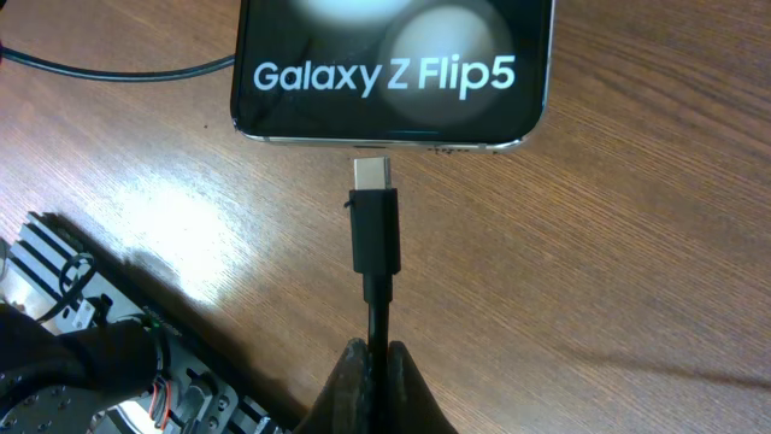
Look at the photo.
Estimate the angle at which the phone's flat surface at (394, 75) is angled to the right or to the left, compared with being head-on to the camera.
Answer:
8° left
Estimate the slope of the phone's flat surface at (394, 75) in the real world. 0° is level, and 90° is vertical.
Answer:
8°
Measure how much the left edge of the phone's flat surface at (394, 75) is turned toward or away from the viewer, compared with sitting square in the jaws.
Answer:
9° away
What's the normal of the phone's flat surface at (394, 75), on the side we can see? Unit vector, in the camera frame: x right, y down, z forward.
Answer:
[-0.15, 0.01, -0.99]
